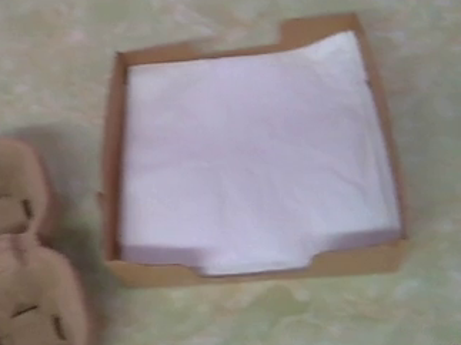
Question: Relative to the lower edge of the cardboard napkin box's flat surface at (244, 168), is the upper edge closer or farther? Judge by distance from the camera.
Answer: Farther

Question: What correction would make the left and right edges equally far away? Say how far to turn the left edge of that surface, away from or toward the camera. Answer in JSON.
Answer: {"turn": "toward", "degrees": 5}

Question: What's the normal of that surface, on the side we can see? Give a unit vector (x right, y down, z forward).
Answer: x=-0.10, y=-0.48, z=-0.87

